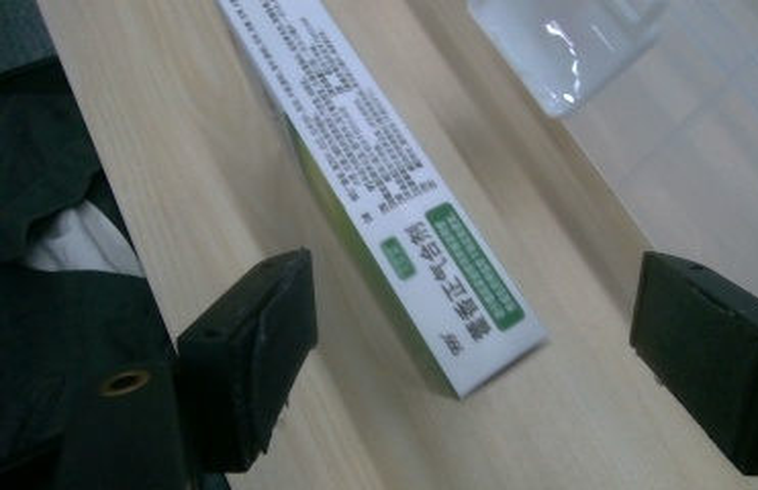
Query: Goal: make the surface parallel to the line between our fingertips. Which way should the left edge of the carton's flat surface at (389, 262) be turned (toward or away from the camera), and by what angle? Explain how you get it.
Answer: Normal (right, down, forward): [0.01, -0.28, -0.96]
Line between the fingertips: [0.99, 0.01, -0.11]
Result: turn it 7 degrees away from the camera
